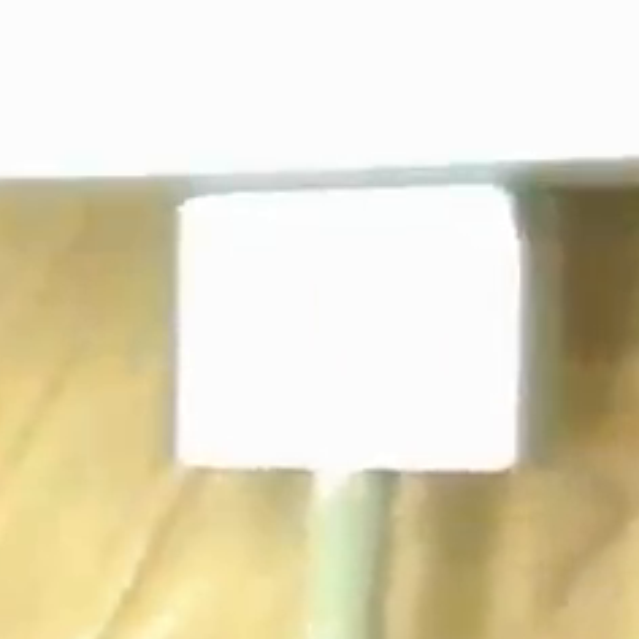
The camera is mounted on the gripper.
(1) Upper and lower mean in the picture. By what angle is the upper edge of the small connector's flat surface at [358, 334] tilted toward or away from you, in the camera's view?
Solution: Away by 3 deg
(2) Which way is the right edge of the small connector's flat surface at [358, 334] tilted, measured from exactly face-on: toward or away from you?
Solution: Toward
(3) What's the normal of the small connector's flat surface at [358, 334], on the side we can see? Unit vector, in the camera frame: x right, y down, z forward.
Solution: (-0.40, -0.05, -0.92)
